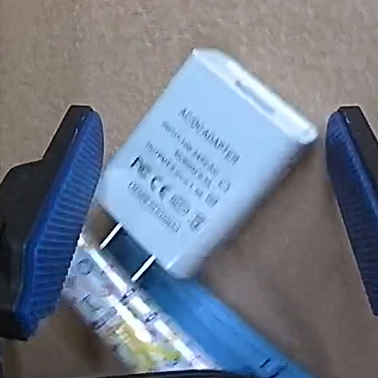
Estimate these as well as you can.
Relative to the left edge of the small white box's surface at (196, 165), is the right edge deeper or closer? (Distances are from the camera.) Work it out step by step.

Normal (right, down, forward): [-0.44, 0.19, -0.88]
Result: closer

